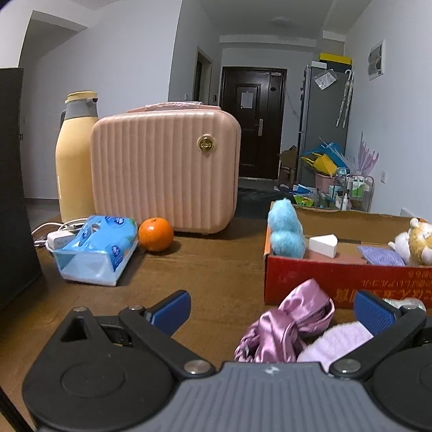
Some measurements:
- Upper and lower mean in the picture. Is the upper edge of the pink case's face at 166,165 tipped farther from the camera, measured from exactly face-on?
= no
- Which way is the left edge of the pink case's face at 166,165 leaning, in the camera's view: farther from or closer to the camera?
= farther
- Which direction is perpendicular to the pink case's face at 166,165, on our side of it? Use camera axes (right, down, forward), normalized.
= (-0.18, 0.33, -0.93)
